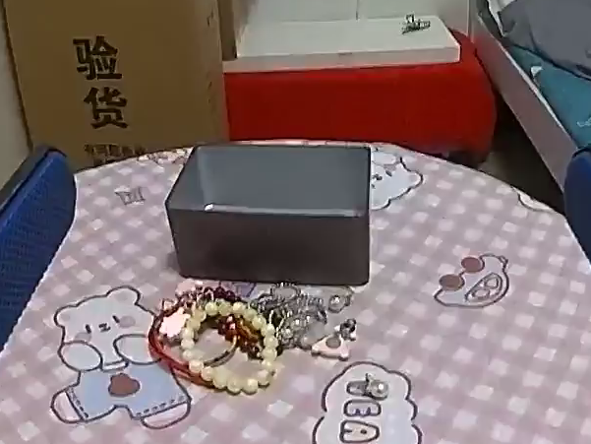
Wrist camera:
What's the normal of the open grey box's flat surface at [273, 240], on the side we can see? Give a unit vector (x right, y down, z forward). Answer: (-0.11, 0.59, -0.80)
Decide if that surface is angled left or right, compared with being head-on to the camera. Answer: Left
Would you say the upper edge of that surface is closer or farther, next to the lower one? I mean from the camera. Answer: Closer
